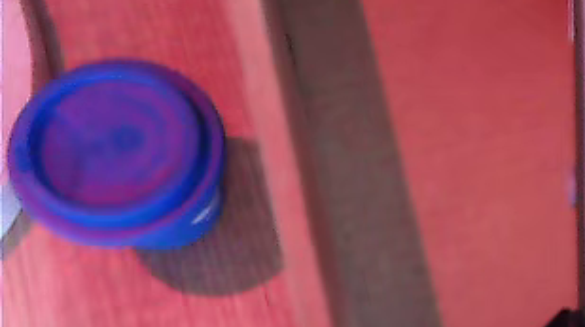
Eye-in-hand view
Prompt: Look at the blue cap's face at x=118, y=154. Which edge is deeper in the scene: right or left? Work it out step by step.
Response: Normal (right, down, forward): x=-0.09, y=-0.24, z=-0.97
Result: the left edge

